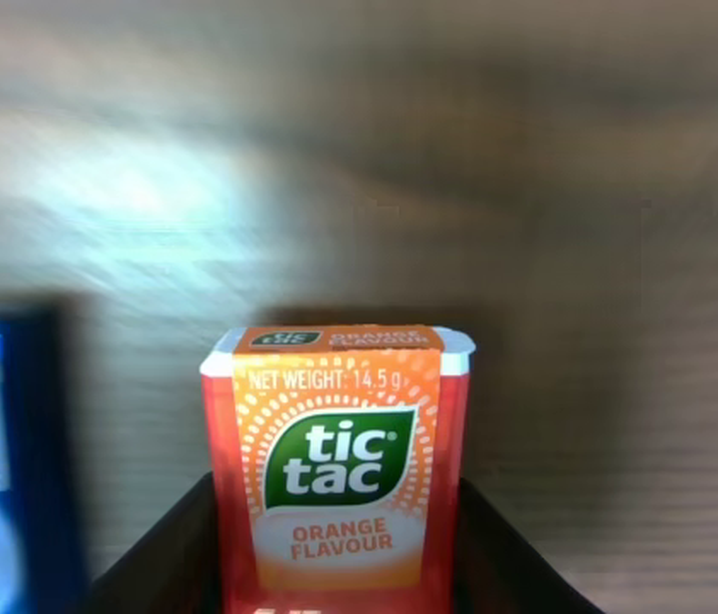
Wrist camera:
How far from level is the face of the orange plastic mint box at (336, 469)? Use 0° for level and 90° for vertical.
1°
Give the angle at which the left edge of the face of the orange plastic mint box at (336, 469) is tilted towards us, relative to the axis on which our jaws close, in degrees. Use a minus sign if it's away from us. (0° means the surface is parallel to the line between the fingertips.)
5
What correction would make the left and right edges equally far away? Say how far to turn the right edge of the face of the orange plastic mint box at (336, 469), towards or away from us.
Turn it towards us by 2°
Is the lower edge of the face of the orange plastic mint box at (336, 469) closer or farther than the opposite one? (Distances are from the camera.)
Farther
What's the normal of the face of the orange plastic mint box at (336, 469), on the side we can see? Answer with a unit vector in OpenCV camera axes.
[0.07, 0.16, -0.98]
